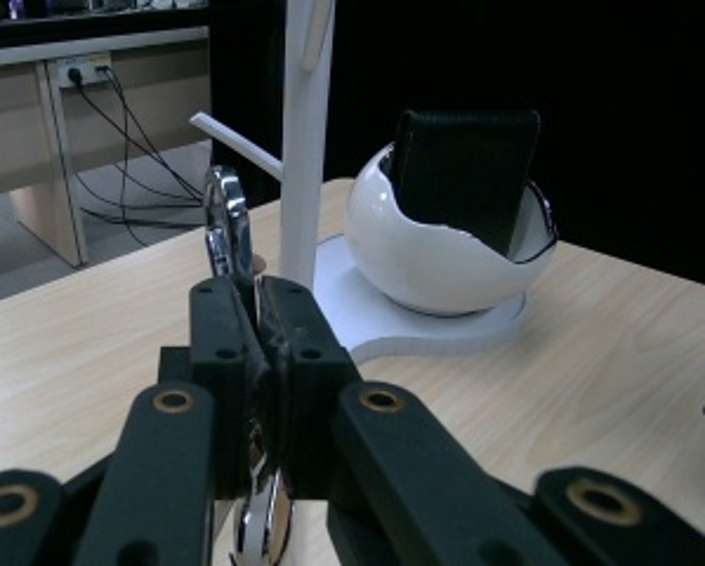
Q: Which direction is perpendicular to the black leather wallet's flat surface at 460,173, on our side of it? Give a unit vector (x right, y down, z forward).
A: [0.45, 0.38, -0.80]
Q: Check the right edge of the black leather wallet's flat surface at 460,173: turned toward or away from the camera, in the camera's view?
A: away
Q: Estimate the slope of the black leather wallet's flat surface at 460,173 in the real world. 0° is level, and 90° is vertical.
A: 83 deg
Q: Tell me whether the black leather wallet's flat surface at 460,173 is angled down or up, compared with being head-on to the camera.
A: down
